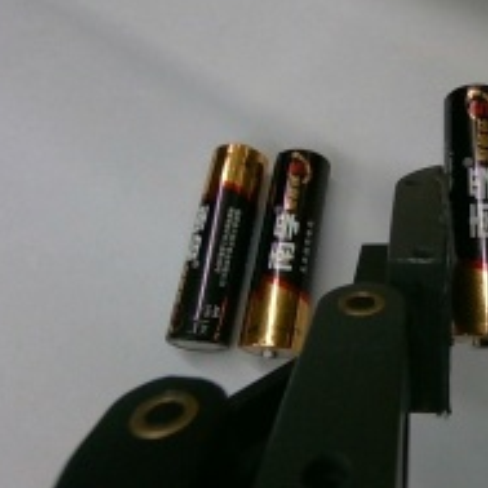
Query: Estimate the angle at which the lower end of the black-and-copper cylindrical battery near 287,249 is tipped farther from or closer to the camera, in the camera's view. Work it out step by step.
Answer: Ends: lower 273,353; upper 300,149
Axis, upper to lower (right, down, forward): (-0.14, 0.95, -0.28)
Result: 16 degrees closer to the camera
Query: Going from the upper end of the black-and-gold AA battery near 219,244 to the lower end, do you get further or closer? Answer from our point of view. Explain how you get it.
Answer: Ends: lower 196,350; upper 242,144
Axis, upper to lower (right, down, forward): (-0.17, 0.95, -0.27)
Result: closer
